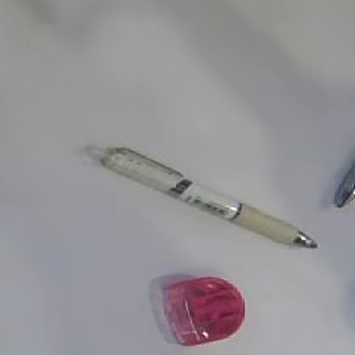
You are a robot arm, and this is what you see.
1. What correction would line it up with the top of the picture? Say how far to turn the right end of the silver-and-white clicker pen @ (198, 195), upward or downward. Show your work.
Ends: right (315, 248); left (91, 147)
Result: turn it up by 24 degrees
